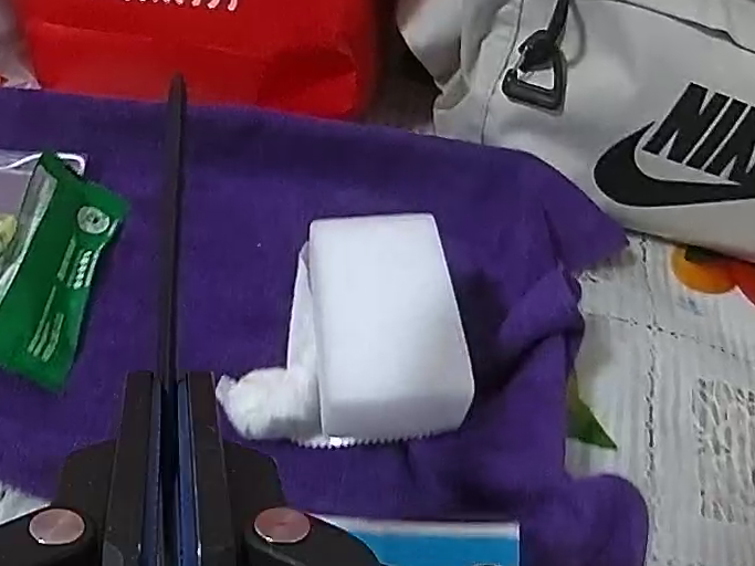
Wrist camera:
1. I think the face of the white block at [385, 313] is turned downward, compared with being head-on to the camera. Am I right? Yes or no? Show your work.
Normal (right, down, forward): x=0.06, y=-0.61, z=-0.79
Result: no
